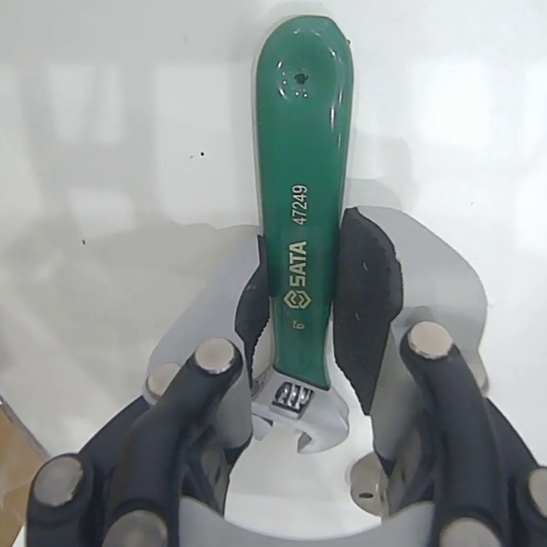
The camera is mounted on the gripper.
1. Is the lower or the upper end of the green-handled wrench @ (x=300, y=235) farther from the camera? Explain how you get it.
Ends: upper (x=304, y=16); lower (x=295, y=451)
Axis, lower to upper (right, down, forward): [-0.02, -0.80, -0.59]
Result: the lower end
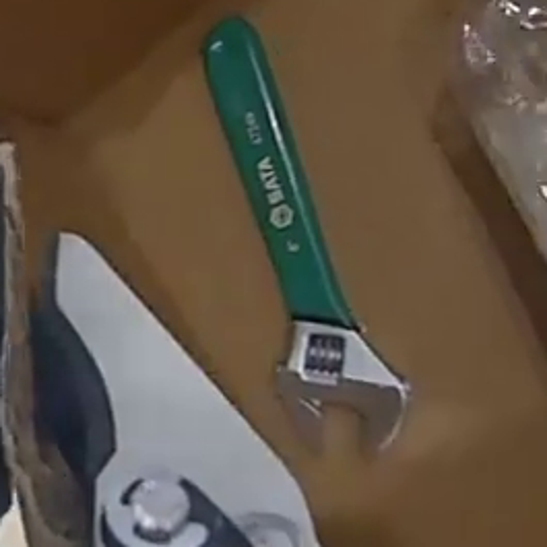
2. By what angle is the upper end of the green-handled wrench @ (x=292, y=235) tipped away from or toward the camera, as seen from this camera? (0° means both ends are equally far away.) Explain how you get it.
Ends: upper (x=221, y=21); lower (x=364, y=455)
Axis, lower to upper (right, down, forward): [-0.30, -0.95, 0.07]
Result: 6° away from the camera
